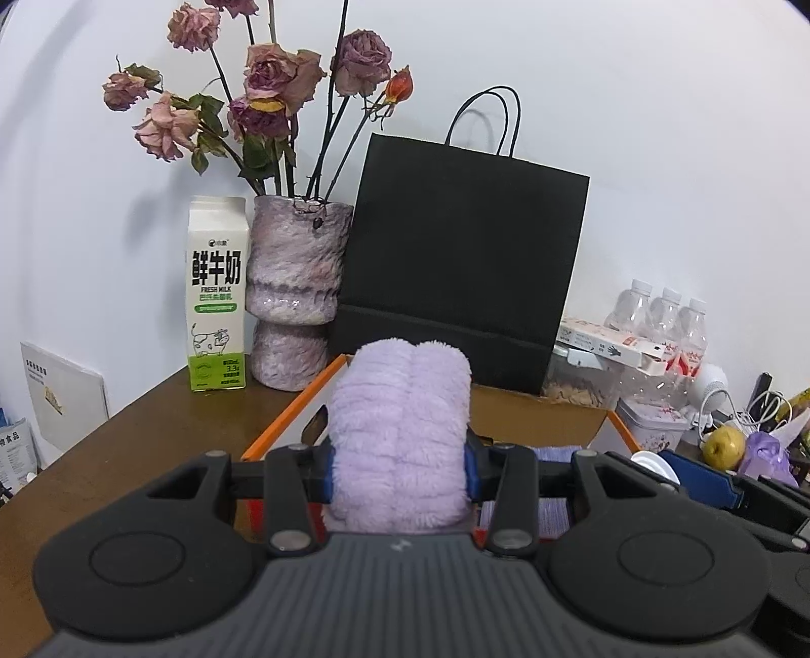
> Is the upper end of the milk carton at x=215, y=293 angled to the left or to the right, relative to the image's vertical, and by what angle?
To the right by 2 deg.
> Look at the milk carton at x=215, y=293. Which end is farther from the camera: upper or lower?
The lower end.
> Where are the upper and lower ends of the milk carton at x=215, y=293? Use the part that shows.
x=222, y=197 and x=215, y=389
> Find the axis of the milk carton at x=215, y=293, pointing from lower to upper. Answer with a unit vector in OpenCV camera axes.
x=0.15, y=-0.96, z=-0.25
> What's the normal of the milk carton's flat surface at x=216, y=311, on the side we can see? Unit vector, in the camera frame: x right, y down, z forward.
x=0.53, y=0.31, z=-0.79
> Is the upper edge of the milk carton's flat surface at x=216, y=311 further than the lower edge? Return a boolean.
False
